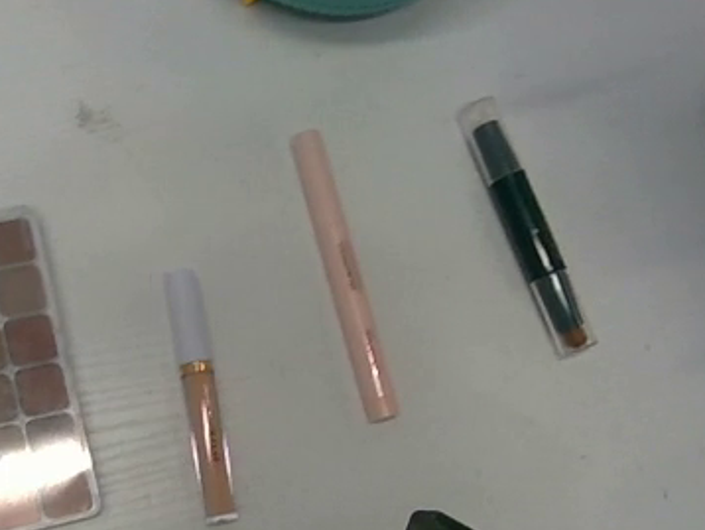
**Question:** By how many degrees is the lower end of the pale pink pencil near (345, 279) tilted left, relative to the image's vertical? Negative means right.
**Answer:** -15

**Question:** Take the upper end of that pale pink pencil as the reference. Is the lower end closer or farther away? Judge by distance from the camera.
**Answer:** Closer.

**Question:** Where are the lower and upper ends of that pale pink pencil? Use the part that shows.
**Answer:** (383, 420) and (304, 132)

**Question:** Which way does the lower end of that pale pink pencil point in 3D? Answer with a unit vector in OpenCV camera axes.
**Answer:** x=0.27, y=0.93, z=-0.23

